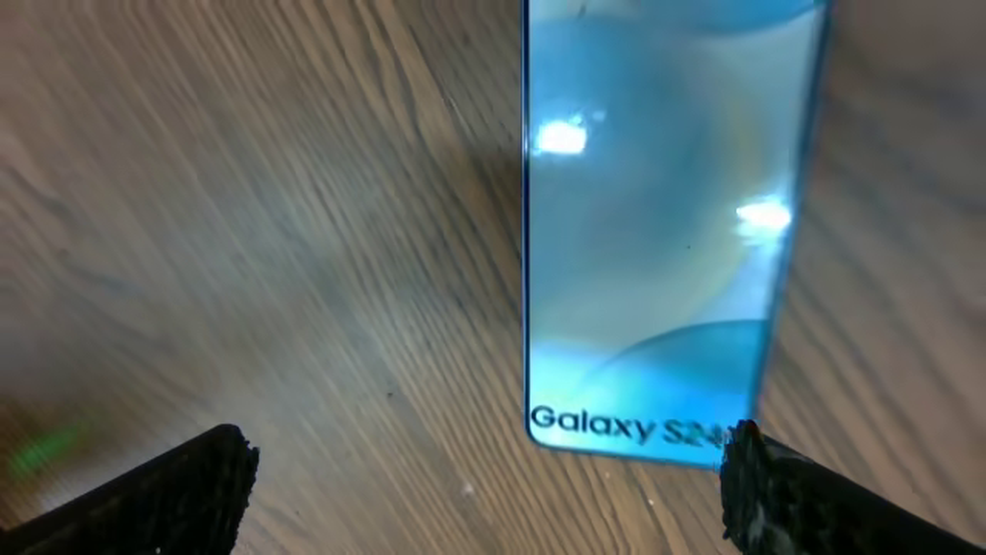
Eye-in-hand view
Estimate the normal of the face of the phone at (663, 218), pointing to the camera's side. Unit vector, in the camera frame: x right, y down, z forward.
[-0.23, 0.34, -0.91]
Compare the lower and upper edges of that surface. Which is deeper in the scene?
lower
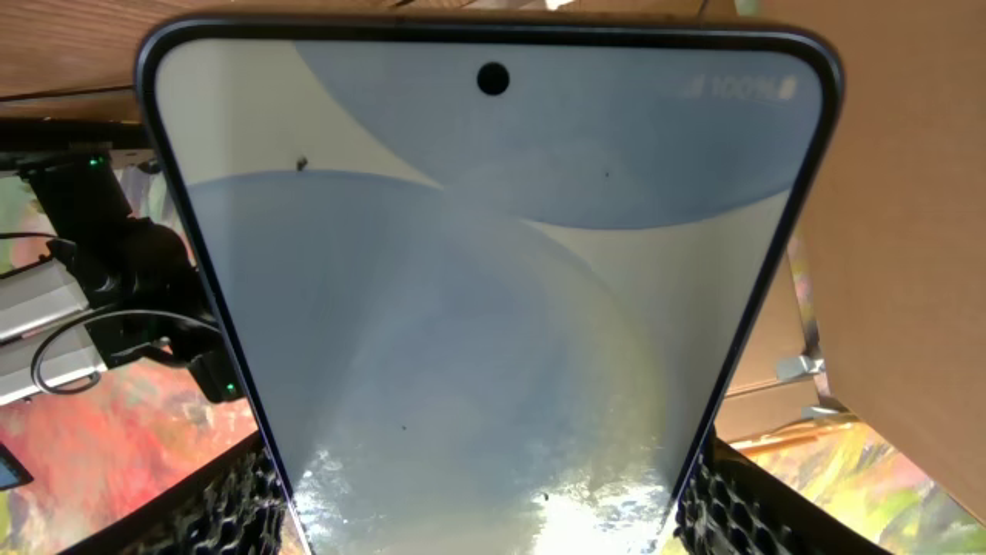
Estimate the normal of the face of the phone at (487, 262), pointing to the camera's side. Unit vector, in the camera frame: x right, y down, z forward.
[0.00, 0.52, -0.85]
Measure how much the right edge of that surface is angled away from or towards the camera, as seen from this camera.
1° towards
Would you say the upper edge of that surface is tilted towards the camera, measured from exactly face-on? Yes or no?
yes
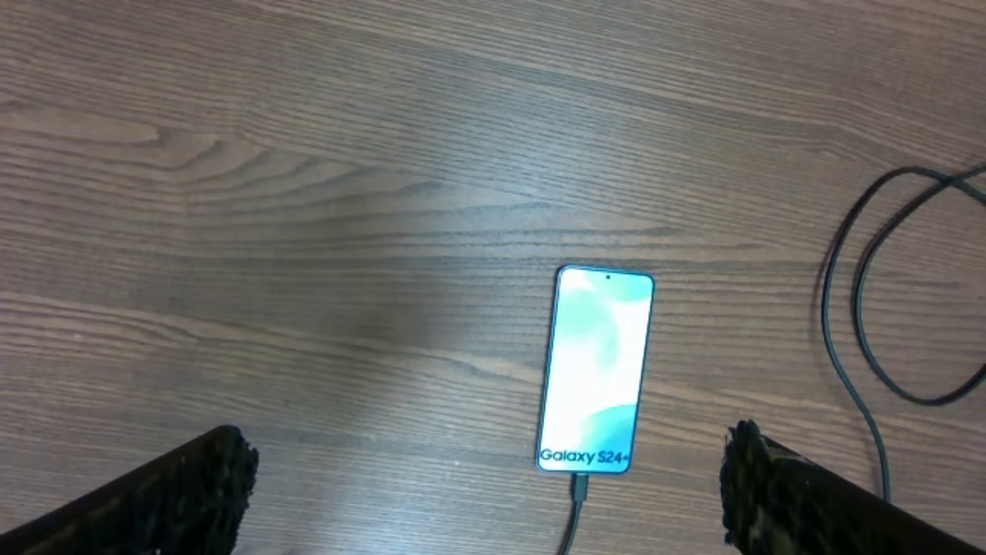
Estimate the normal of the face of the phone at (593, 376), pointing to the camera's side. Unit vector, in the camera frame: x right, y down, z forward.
[0.10, 0.10, -0.99]
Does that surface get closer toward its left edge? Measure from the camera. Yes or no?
yes
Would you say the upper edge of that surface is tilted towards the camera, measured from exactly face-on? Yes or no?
yes
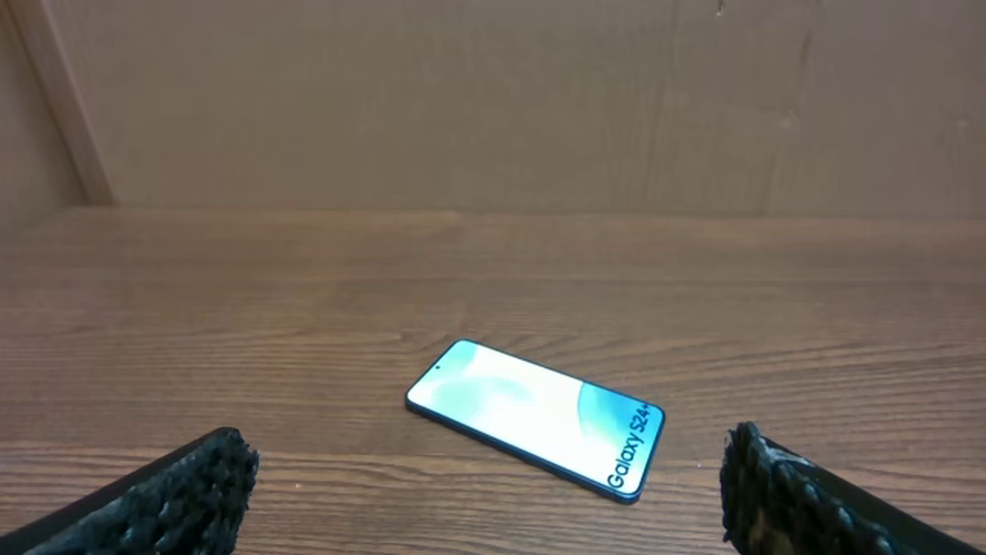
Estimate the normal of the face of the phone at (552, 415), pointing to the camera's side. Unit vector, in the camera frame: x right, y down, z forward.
[-0.01, -0.85, -0.53]
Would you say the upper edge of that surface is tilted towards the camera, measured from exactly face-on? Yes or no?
no
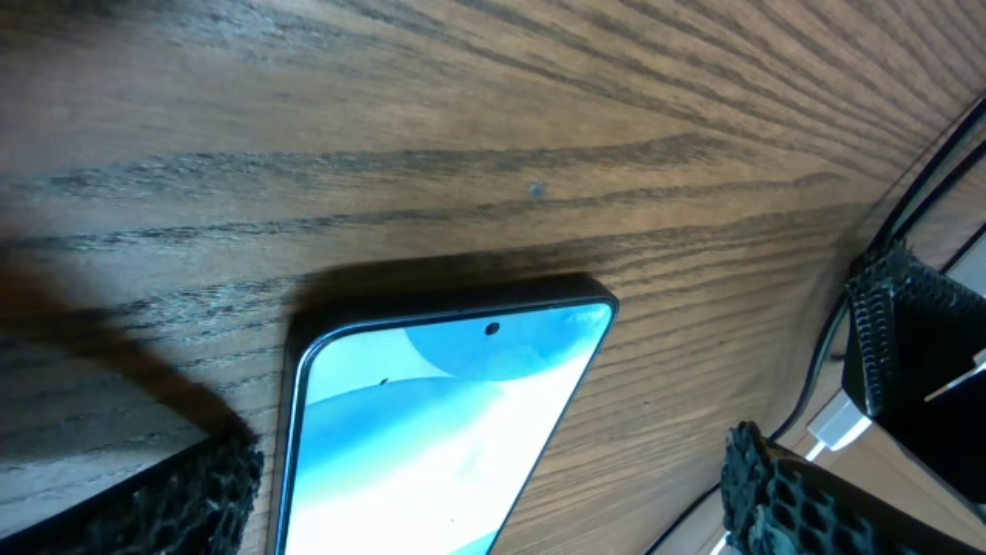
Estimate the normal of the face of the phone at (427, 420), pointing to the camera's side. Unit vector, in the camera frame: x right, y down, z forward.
[0.47, 0.58, -0.66]
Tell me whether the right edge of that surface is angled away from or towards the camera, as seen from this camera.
away
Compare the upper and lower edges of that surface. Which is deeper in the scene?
lower
